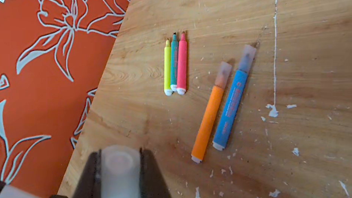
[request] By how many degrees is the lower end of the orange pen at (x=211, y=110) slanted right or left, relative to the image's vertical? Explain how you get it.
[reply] Ends: lower (x=195, y=161); upper (x=227, y=63)
Result: 18° left.
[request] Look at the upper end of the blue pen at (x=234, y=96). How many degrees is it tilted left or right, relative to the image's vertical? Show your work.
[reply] Ends: upper (x=251, y=45); lower (x=217, y=149)
Result: 18° right.
